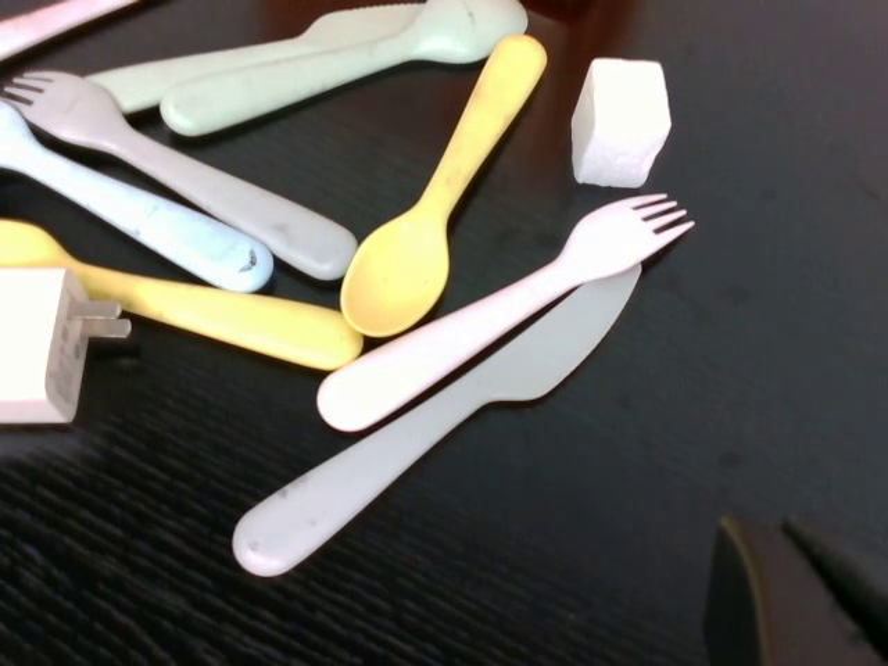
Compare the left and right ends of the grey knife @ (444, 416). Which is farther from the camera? right
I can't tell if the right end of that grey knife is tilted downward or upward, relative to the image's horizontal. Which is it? up
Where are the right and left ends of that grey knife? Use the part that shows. (646, 276) and (237, 559)
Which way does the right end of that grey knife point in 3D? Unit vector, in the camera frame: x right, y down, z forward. [0.78, -0.50, 0.37]
